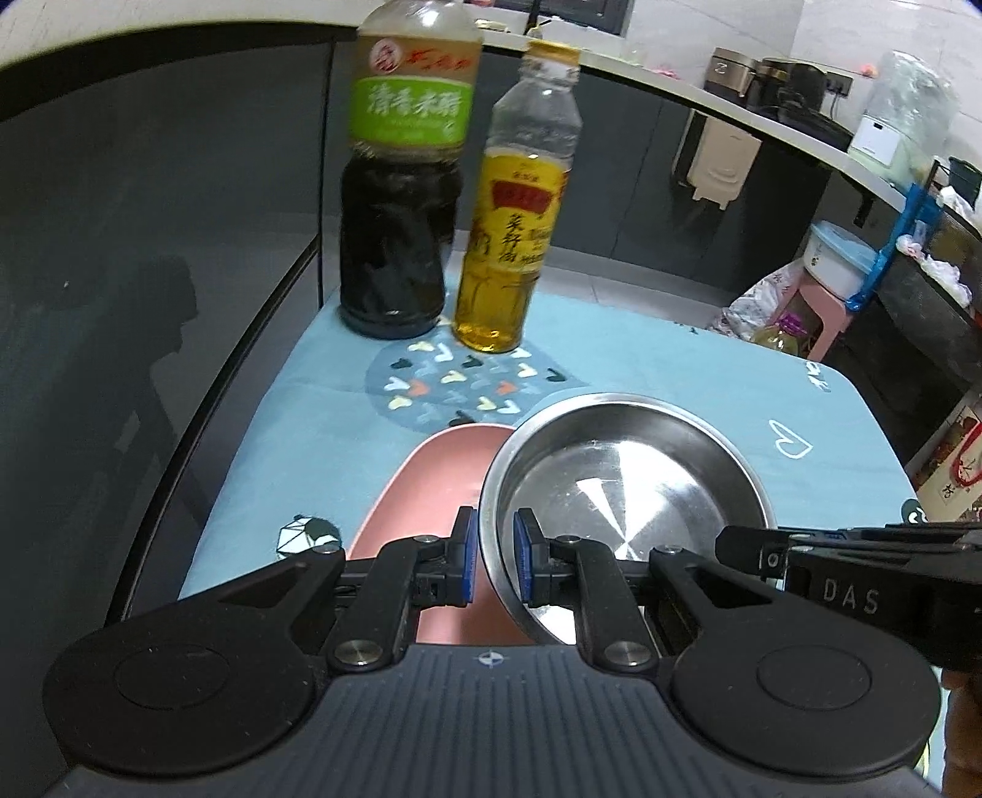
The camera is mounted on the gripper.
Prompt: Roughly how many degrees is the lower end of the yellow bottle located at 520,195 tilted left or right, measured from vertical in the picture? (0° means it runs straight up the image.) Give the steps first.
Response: Ends: lower 482,352; upper 560,42
Result: 14 deg left

